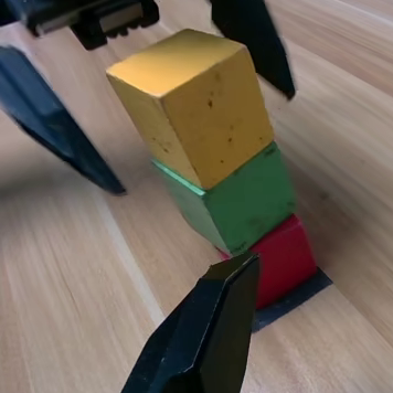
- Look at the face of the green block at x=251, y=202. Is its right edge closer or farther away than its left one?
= Farther away
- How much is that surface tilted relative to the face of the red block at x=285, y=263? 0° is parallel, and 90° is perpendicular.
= 11°
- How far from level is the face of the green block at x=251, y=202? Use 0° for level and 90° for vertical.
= 88°
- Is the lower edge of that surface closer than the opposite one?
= No
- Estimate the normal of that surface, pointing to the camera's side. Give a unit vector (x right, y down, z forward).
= (0.47, 0.37, -0.80)
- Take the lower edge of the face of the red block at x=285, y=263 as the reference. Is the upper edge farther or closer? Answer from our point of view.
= Closer
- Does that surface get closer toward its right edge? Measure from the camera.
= No
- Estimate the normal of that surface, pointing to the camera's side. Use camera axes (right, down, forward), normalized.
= (0.31, 0.41, -0.86)
